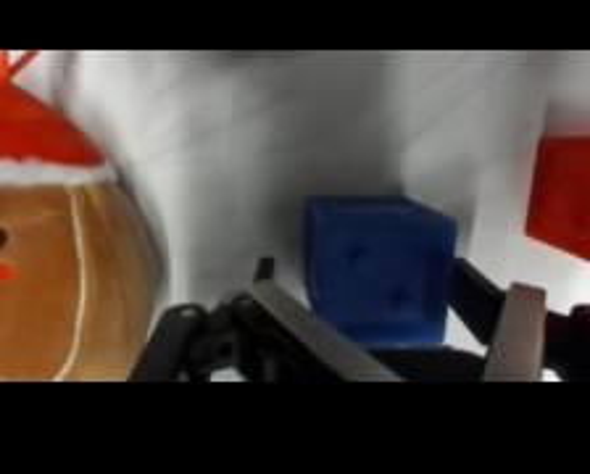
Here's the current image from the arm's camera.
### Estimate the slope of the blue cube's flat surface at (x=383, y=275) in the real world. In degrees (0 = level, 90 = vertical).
2°.

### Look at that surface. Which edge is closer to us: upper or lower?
Upper.

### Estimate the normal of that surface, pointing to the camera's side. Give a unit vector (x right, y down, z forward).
x=0.04, y=0.28, z=-0.96

